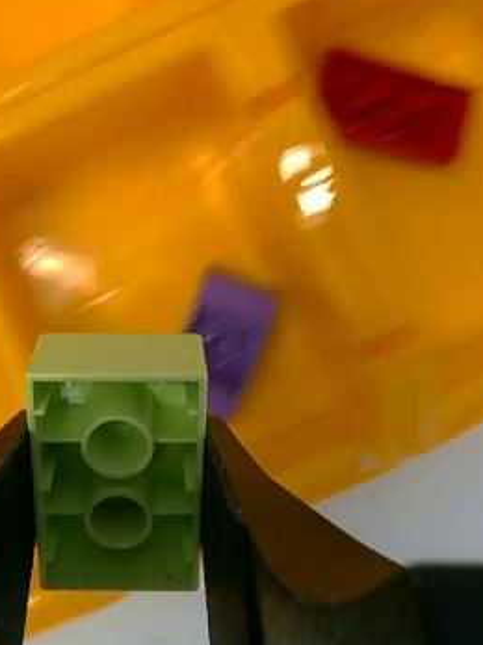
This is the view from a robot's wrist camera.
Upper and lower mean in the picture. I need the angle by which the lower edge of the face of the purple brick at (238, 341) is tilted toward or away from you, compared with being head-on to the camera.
Away from me by 2°.

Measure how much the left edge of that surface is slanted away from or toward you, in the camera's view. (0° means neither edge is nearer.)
Toward me by 7°.

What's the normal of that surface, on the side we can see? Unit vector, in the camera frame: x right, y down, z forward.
x=0.12, y=0.02, z=-0.99

